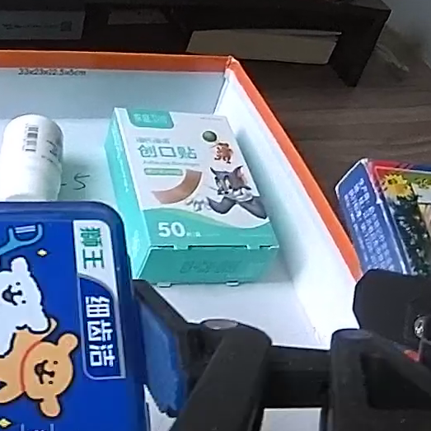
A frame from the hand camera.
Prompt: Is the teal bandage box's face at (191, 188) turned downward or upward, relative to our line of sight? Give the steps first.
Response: Normal (right, down, forward): (0.33, -0.65, -0.68)
Result: Upward.

